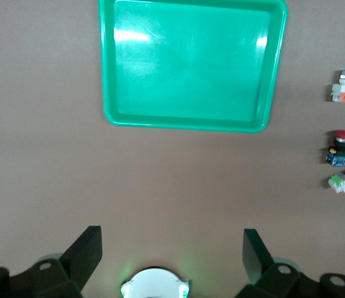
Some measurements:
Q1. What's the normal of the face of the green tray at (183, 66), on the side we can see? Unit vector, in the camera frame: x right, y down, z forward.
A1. x=-0.03, y=0.35, z=-0.94

